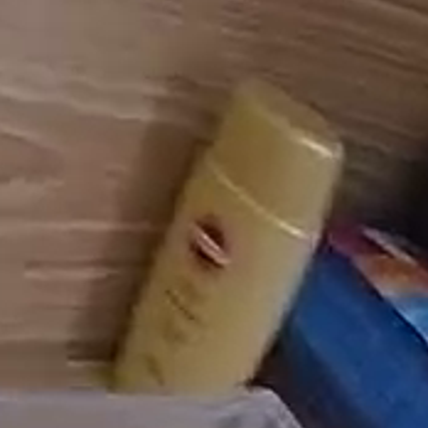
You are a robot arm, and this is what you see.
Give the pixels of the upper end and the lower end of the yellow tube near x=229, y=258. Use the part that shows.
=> x=296, y=100 and x=156, y=414
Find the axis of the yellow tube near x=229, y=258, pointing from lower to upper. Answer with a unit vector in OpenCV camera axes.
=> (0.41, -0.86, -0.32)
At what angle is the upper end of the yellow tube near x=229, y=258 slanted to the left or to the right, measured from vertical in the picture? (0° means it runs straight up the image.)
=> 24 deg to the right
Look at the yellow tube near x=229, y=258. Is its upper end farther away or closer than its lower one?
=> Closer
